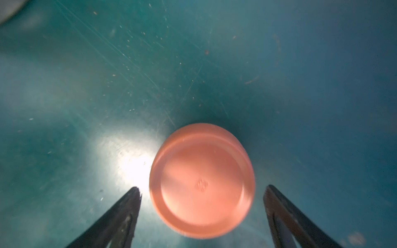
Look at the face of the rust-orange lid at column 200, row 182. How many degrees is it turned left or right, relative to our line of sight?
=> left by 1°
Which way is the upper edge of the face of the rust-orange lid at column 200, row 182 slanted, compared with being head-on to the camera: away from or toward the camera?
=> toward
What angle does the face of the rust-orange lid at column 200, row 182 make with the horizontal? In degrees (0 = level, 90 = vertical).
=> 1°
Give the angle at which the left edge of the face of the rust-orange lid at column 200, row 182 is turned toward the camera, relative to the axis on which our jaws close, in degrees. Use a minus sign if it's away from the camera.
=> -1
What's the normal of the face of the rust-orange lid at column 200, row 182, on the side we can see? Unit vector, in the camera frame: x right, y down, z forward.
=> [-0.03, 0.18, -0.98]
